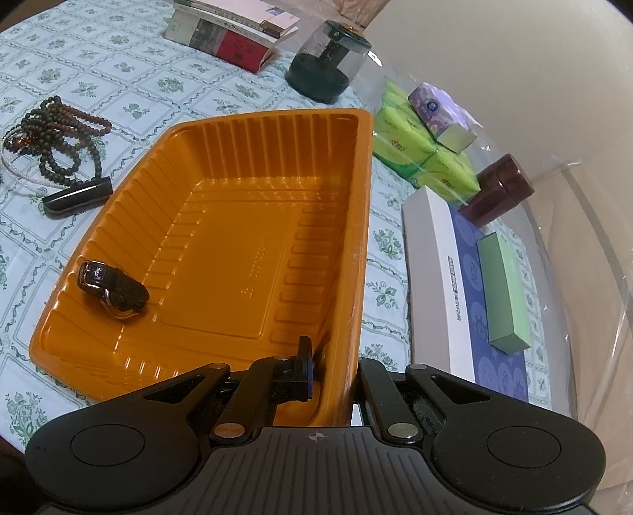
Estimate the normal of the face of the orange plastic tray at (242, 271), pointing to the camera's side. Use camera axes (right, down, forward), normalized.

x=-0.07, y=-0.60, z=-0.79

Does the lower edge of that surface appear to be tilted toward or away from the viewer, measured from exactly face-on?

Toward

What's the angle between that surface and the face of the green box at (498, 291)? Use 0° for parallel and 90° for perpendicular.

50 degrees

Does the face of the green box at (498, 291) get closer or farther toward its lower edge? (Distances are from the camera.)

Closer

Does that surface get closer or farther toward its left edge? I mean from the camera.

Farther

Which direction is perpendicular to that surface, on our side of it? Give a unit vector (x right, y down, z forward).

x=-0.79, y=-0.46, z=-0.39

